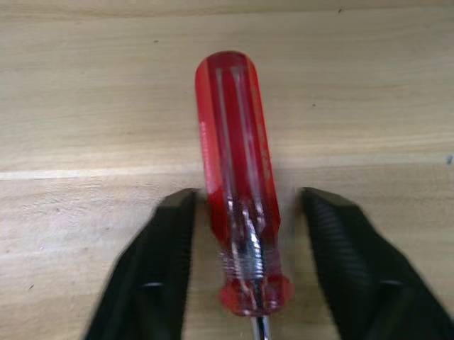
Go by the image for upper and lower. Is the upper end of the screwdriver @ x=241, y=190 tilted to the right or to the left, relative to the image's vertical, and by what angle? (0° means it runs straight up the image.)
To the left by 8 deg
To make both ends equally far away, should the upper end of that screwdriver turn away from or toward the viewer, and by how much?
Turn it toward the viewer by 7 deg
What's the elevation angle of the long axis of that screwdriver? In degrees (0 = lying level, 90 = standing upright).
0 deg
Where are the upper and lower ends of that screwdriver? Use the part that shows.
x=221, y=51 and x=263, y=339
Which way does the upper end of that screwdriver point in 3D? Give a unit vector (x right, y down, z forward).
[-0.14, -0.98, 0.17]
